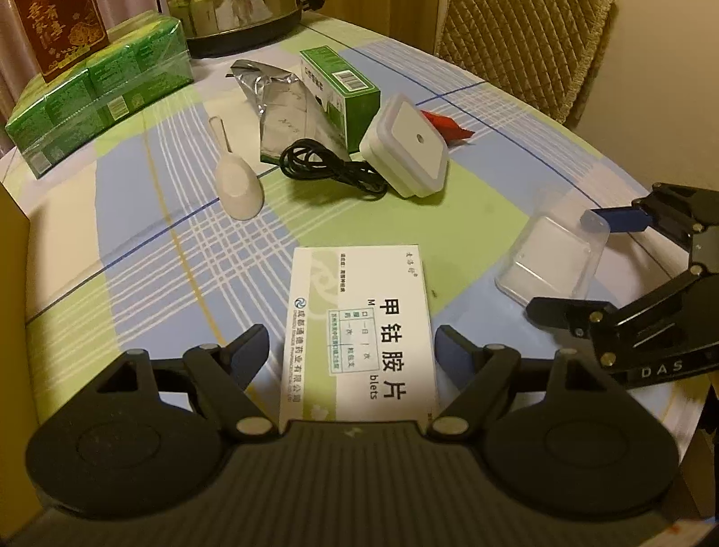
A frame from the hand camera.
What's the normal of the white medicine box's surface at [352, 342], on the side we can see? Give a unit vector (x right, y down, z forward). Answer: [-0.04, -0.51, -0.86]
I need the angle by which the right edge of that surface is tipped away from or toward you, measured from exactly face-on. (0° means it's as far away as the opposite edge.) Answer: toward by 4 degrees
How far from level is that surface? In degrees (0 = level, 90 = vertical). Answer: 2 degrees
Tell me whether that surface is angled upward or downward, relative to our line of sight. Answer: up
